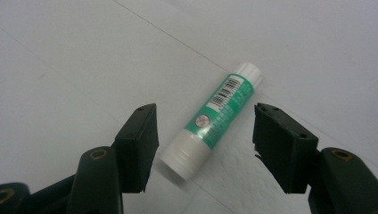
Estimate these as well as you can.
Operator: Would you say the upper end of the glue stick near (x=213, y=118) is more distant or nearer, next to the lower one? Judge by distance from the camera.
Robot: more distant
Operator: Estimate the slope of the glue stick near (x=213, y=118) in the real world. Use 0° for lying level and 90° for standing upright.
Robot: 4°
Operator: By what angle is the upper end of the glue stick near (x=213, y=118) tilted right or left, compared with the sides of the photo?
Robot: 36° right
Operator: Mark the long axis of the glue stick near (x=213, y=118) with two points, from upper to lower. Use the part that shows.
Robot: (x=253, y=64) and (x=174, y=170)
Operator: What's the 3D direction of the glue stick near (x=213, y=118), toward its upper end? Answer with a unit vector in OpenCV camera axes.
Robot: (0.60, -0.76, 0.24)
